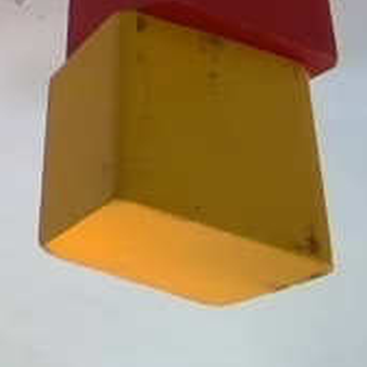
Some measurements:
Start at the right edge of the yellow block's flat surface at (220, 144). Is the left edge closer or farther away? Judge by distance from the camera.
Closer.
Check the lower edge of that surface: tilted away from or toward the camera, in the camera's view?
Toward the camera.
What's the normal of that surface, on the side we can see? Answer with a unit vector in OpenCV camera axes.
(0.50, -0.29, -0.82)
